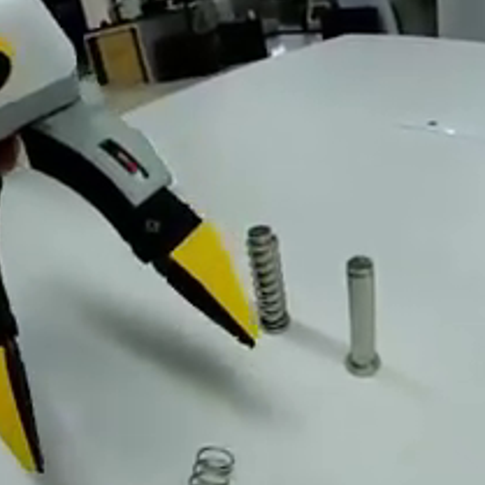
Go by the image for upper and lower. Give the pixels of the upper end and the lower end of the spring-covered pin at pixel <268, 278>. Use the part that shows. <259, 225> and <277, 332>
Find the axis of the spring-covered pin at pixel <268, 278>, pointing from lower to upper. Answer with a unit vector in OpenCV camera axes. (-0.17, -0.85, -0.50)
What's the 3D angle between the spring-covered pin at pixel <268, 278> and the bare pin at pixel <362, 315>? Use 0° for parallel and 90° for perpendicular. 0°.
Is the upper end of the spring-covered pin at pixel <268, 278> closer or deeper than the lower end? Closer.
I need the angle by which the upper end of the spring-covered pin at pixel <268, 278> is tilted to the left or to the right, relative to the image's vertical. To the left by 10°.
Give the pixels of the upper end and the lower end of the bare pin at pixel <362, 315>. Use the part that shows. <360, 256> and <362, 374>
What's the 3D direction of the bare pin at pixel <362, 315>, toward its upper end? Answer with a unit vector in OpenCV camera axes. (-0.17, -0.84, -0.51)
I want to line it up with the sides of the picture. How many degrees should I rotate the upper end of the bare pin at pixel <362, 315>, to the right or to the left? Turn it to the right by 1°.
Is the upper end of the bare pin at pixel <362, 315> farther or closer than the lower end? Closer.
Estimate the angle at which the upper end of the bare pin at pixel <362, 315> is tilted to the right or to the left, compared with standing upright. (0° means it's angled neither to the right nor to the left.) 0°.
